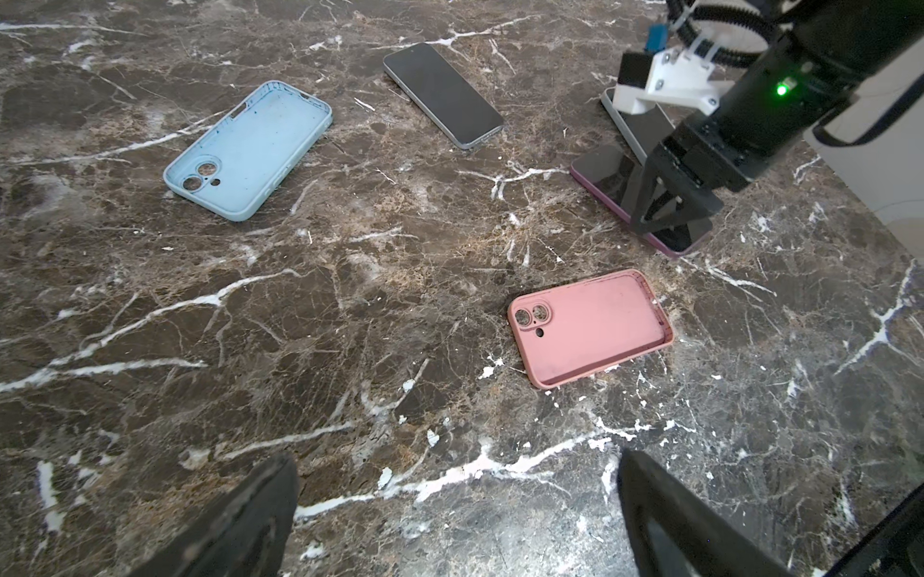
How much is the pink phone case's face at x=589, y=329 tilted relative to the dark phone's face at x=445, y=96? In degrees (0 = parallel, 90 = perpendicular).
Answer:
1 degree
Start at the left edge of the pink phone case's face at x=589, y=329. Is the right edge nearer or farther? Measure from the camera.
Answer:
Farther
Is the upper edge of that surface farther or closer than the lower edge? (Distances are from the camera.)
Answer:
Farther
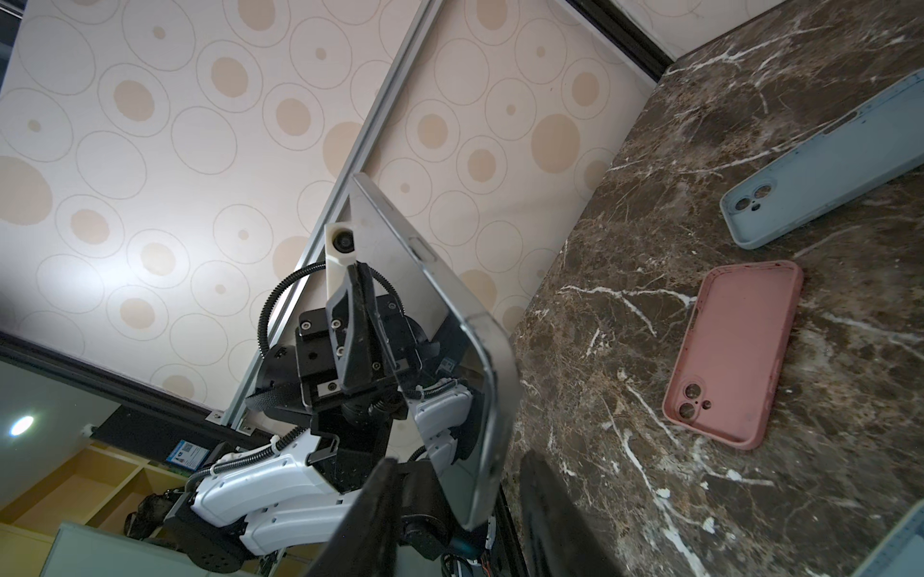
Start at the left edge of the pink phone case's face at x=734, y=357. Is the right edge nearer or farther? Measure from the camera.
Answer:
Nearer
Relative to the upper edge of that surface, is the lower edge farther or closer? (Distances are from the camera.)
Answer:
Closer
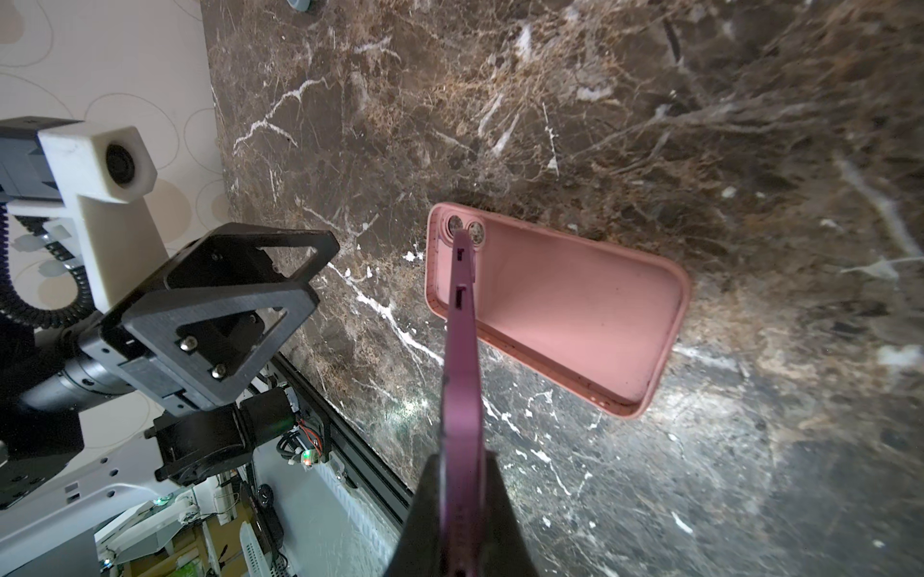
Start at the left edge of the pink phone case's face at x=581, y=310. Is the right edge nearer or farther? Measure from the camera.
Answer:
Nearer
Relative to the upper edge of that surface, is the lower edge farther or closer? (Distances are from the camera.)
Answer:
Farther
